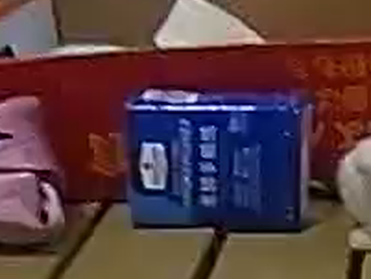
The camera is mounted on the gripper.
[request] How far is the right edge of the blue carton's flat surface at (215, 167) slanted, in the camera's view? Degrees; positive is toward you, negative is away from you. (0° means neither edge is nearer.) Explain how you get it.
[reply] Normal (right, down, forward): x=-0.22, y=0.22, z=-0.95
Result: 12
